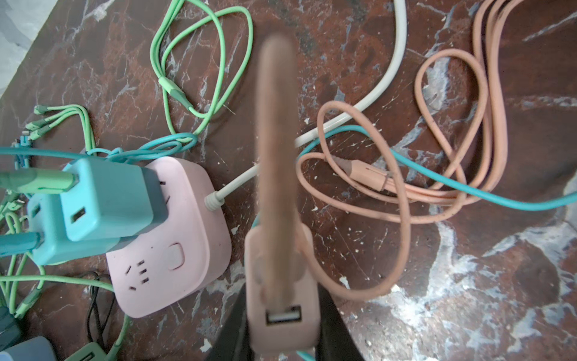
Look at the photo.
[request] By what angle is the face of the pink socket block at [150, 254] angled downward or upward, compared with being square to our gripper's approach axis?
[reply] Upward by 33 degrees
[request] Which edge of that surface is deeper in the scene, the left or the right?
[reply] The left edge
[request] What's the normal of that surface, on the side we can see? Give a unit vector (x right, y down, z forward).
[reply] (-0.31, -0.10, -0.94)
